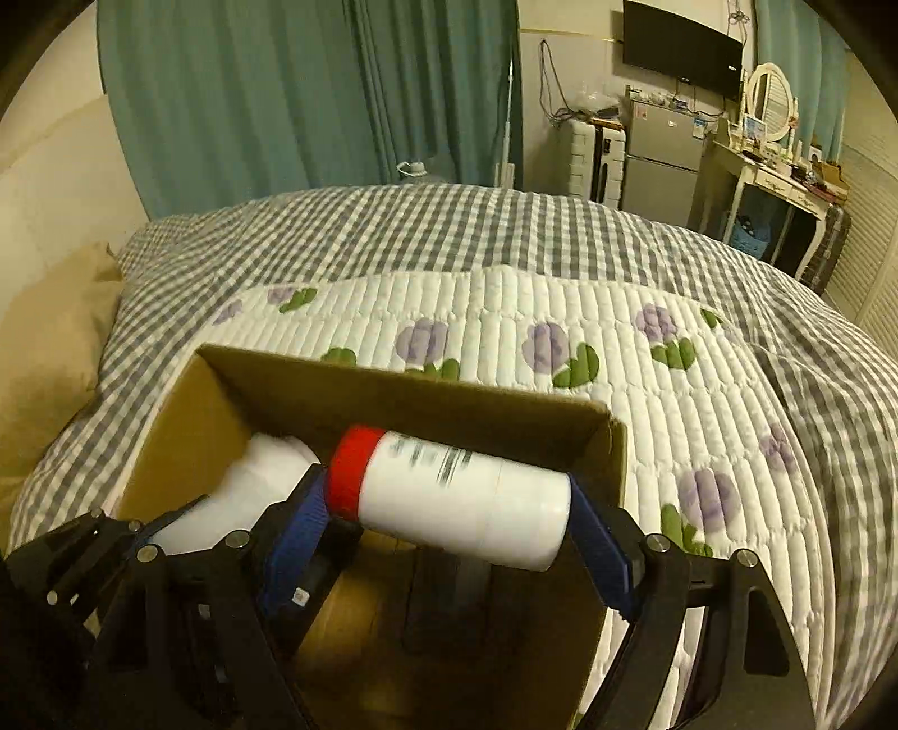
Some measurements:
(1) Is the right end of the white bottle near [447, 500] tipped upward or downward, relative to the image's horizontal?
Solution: Downward.
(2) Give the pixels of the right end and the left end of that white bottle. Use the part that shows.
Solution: [566, 527] and [330, 463]
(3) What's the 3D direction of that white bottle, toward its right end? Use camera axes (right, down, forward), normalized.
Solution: x=0.96, y=0.22, z=-0.15
